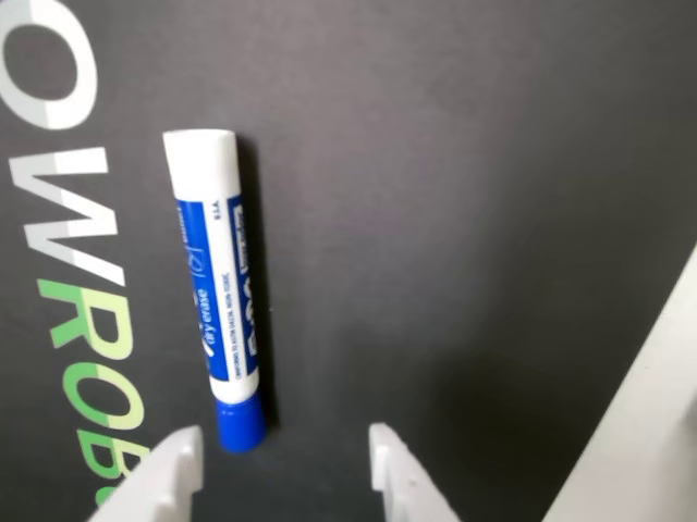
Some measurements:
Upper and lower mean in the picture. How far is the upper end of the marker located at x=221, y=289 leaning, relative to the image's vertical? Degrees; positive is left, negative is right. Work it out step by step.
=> Ends: upper x=199, y=129; lower x=243, y=451
Result: 8
